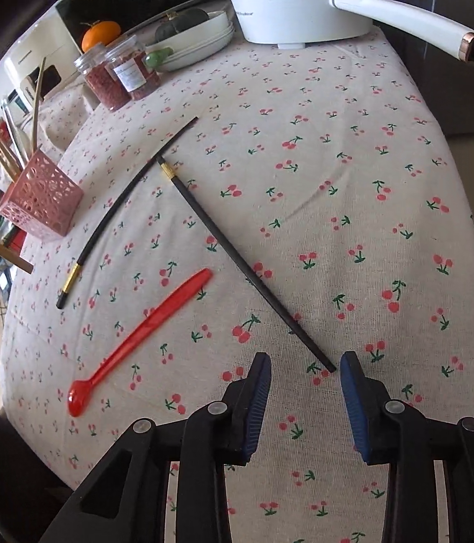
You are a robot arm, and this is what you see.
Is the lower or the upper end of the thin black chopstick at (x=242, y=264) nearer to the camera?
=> lower
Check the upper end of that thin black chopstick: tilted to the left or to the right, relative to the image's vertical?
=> left
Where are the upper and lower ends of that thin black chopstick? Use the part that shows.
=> (x=156, y=155) and (x=334, y=371)
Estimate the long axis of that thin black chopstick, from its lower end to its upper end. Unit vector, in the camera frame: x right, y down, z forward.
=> (-0.54, -0.67, 0.51)
